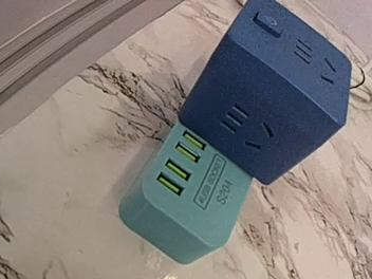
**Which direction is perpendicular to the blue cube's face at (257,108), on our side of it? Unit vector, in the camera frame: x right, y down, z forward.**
(-0.40, 0.63, -0.66)

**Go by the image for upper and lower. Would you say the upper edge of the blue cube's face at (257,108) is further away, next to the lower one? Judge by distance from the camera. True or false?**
false

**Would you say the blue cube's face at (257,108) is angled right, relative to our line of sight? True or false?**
false

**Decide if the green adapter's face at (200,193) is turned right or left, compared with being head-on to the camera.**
right

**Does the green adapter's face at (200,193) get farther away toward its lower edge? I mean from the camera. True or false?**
false

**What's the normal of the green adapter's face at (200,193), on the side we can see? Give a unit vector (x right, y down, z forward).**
(0.43, -0.51, -0.74)

